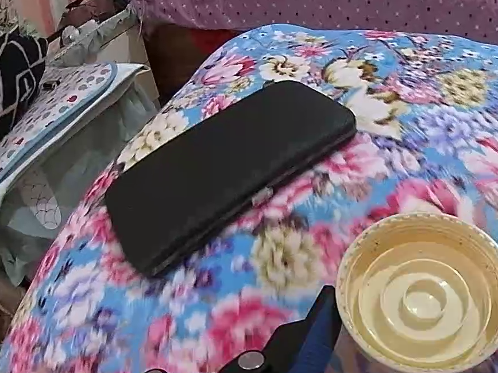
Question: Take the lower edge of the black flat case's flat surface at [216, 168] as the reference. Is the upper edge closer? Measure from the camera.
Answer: No.

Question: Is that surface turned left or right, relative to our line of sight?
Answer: Left.

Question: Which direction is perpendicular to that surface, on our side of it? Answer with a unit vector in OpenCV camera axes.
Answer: (-0.23, -0.67, -0.70)

